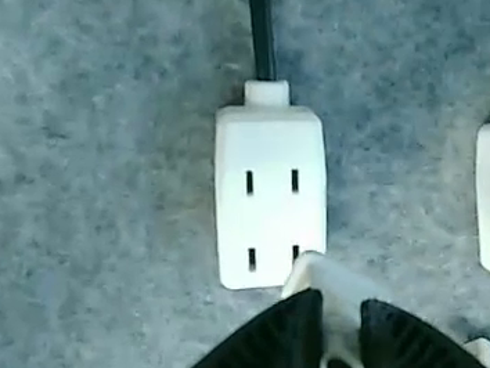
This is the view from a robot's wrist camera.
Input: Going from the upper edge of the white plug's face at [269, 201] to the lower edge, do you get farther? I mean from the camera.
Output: Yes
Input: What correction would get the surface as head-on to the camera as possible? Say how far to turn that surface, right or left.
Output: Turn it 8° left
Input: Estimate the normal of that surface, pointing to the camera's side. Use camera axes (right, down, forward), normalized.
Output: x=0.09, y=0.25, z=-0.96
